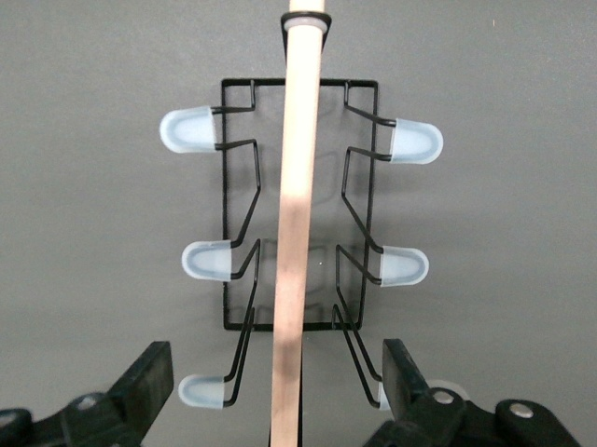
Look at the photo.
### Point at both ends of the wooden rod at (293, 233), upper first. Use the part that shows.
(305, 25) and (282, 446)

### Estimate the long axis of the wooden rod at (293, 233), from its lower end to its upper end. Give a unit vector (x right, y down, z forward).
(0.06, -0.98, -0.20)

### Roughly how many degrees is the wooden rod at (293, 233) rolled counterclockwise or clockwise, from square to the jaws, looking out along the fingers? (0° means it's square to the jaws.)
clockwise by 4 degrees

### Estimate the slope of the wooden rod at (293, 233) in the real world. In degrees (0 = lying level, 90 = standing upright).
1 degree

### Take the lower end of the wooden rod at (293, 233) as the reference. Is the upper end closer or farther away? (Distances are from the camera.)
closer

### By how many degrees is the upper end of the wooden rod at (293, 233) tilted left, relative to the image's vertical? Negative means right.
-3

